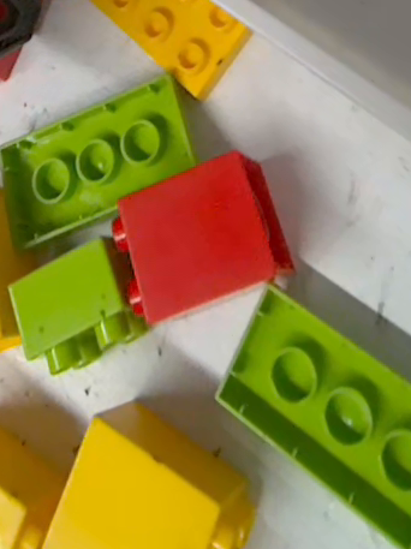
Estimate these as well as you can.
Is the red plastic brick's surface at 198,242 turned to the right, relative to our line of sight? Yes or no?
No
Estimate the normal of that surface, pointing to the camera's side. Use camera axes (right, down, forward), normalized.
[-0.26, 0.00, -0.97]
